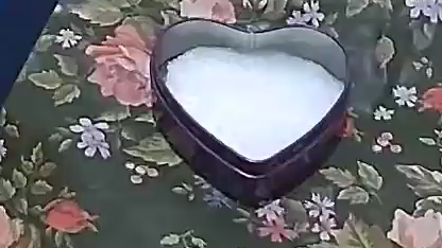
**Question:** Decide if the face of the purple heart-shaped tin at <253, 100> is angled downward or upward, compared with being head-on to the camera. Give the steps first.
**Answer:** Normal (right, down, forward): [0.03, -0.64, -0.77]
Result: Up.

